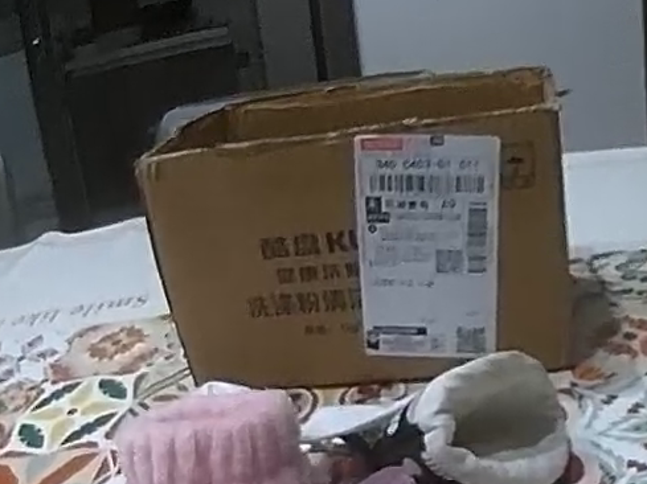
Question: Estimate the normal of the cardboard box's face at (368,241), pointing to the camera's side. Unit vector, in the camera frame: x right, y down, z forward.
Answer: (-0.23, 0.37, -0.90)

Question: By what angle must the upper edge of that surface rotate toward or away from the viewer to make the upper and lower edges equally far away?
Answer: turn it away from the viewer by 22 degrees

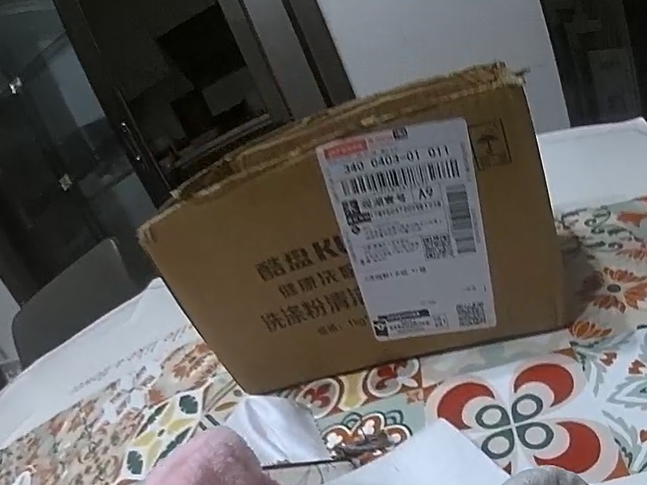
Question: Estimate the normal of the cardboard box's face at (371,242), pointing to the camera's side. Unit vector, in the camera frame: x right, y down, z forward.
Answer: (-0.22, 0.45, -0.87)

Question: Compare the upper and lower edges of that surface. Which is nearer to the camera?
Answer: upper

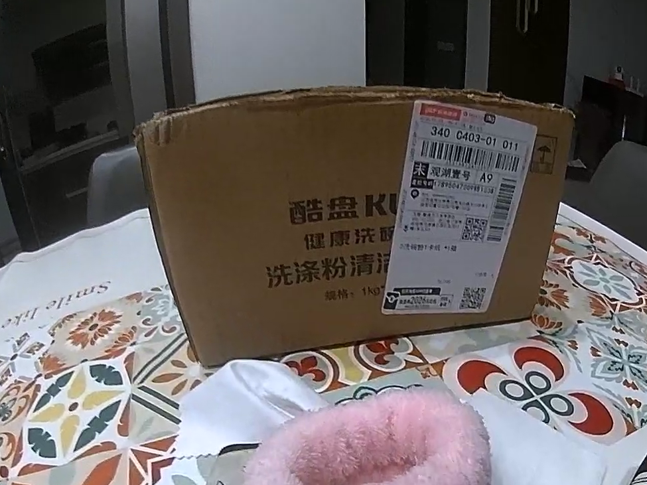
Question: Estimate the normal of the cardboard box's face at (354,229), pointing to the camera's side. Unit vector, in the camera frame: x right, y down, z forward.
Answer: (0.16, 0.39, -0.91)

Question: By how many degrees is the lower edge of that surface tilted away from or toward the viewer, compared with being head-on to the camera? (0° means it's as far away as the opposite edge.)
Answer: away by 22 degrees

